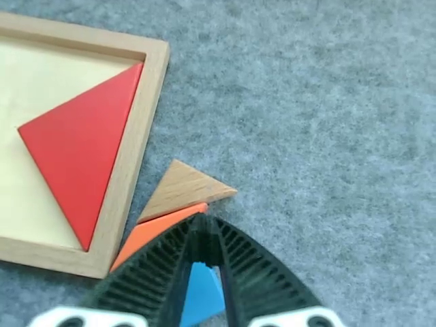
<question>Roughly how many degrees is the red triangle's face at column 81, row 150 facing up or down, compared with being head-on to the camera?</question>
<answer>up by 19 degrees</answer>
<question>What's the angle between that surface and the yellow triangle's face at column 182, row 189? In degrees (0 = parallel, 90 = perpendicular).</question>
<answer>2 degrees</answer>
